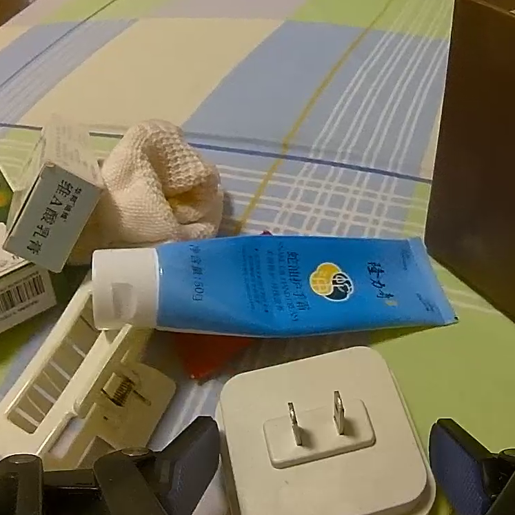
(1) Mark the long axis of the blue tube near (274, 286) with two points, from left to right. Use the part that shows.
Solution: (92, 290) and (456, 284)
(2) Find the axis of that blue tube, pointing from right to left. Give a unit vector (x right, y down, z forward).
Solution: x=-0.92, y=-0.01, z=-0.39
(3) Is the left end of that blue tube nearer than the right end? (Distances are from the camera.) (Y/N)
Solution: Y
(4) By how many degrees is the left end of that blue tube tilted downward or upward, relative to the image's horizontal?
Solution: 1 deg downward
